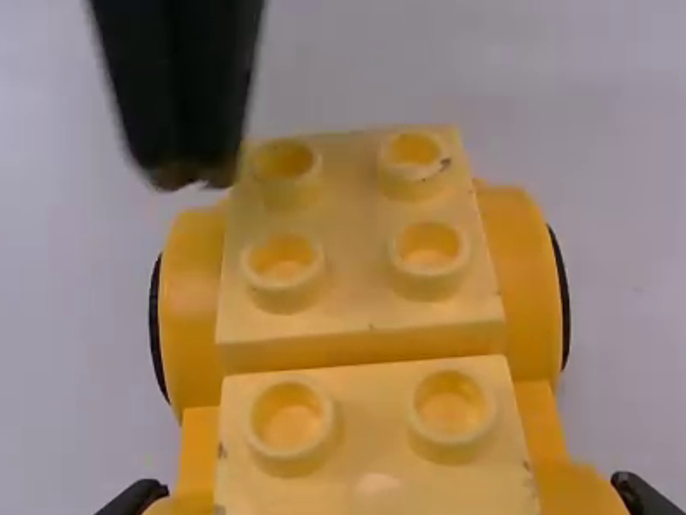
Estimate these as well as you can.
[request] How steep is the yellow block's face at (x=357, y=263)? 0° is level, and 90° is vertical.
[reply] 3°
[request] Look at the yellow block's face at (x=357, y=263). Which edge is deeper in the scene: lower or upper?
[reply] The upper edge
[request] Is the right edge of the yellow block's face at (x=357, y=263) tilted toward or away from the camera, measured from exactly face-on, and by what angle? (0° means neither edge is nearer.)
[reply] Toward the camera by 3°
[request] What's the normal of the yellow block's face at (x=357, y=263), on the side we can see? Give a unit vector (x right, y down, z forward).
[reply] (-0.06, -0.58, -0.81)
